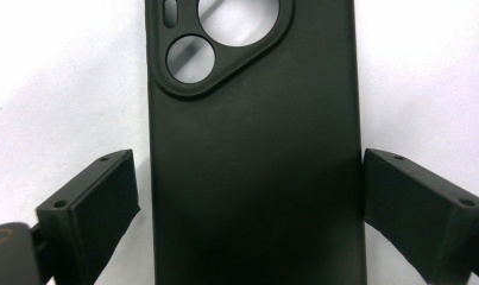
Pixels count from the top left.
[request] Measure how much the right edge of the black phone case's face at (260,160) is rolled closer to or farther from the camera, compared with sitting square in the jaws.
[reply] 4 degrees closer.
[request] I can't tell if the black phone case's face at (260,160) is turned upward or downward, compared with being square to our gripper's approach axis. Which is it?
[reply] Up.
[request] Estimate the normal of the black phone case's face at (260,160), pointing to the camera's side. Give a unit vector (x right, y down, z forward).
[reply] (-0.02, 0.02, -1.00)
